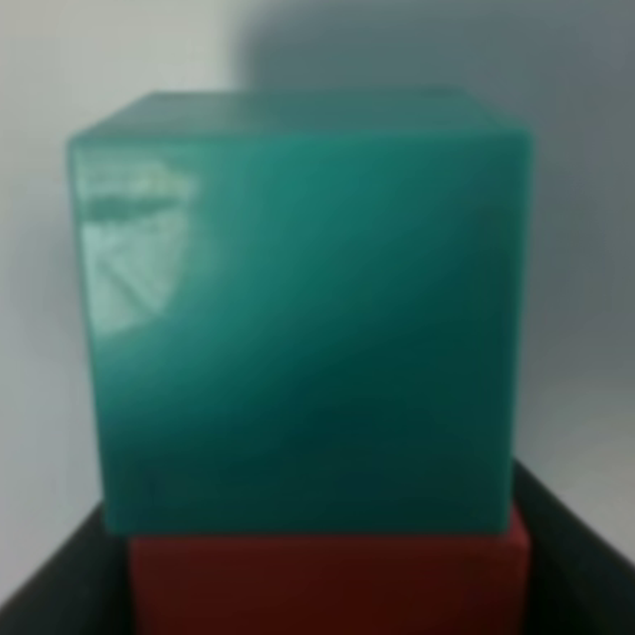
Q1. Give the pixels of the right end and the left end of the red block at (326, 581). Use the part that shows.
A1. (531, 582) and (127, 582)

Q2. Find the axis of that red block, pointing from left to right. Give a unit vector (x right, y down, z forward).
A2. x=1.00, y=-0.02, z=0.00

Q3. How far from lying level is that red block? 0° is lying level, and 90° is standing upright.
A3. 4 degrees

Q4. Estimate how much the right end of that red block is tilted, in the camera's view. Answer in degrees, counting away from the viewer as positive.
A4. 0

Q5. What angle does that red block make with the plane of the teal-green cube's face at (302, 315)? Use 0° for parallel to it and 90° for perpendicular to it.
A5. 1 degree

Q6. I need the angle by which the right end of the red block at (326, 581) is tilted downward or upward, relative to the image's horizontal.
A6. 0 degrees

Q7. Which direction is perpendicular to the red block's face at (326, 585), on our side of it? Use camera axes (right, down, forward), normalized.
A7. x=0.00, y=0.36, z=-0.93

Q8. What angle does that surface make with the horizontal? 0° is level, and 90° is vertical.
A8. 4 degrees

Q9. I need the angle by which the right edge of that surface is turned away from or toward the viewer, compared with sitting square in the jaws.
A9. toward the viewer by 2 degrees

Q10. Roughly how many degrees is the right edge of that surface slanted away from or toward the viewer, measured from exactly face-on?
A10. away from the viewer by 1 degree

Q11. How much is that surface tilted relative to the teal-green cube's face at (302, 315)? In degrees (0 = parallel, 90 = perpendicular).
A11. 1 degree

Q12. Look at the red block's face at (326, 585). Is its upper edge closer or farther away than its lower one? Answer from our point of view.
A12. closer

